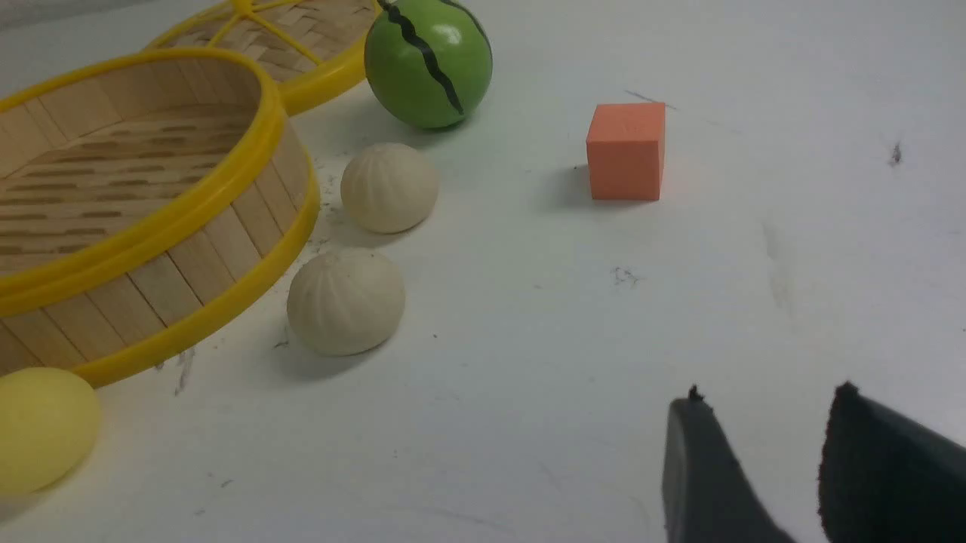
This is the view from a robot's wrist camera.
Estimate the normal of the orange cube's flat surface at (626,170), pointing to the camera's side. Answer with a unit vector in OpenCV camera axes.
[-0.24, 0.70, -0.68]

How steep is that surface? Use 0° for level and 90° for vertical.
90 degrees

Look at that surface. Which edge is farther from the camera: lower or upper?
the lower edge

